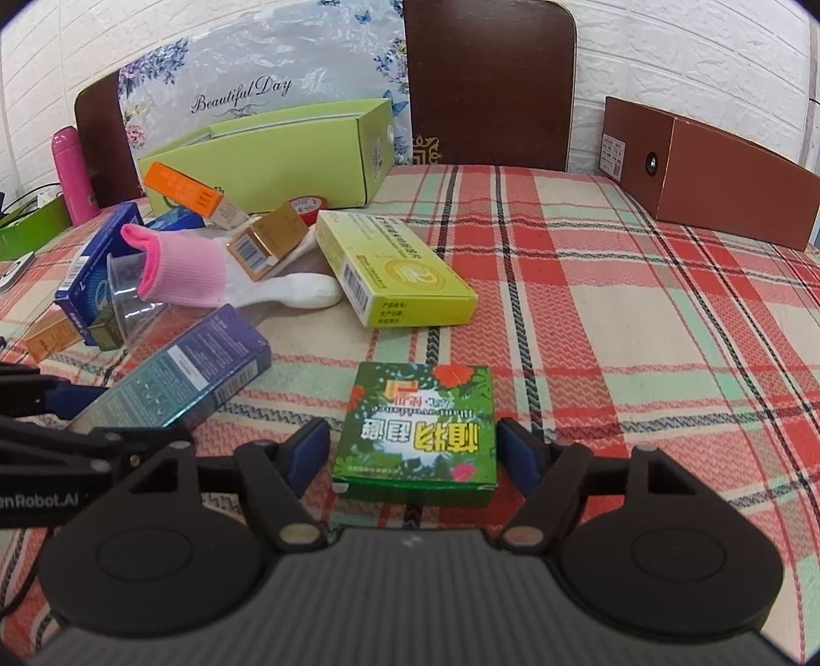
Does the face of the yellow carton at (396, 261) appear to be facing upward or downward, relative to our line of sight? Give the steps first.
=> Normal (right, down, forward): [0.23, -0.79, -0.57]
Result: upward
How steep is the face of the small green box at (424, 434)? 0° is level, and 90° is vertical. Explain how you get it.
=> Normal (right, down, forward): [-0.03, -0.76, -0.65]
Up: [-0.05, -0.74, -0.67]
Result: 1 degree
